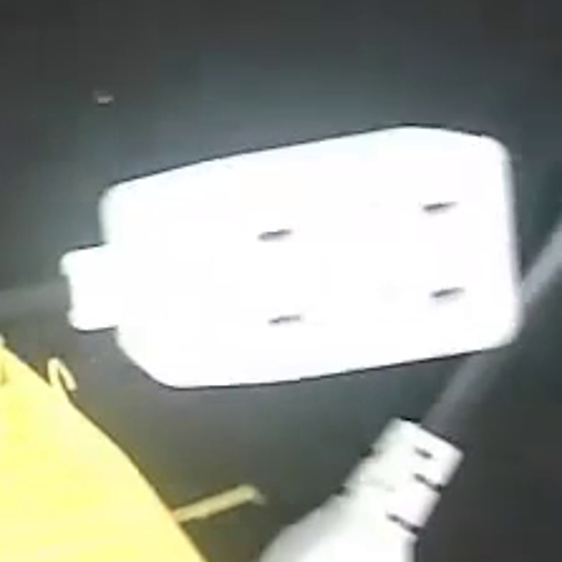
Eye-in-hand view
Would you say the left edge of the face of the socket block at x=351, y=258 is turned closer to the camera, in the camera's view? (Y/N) Y
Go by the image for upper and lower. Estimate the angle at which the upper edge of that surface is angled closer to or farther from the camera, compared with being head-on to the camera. closer by 10°
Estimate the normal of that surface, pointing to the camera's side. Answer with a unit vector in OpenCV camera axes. [0.21, 0.19, -0.96]
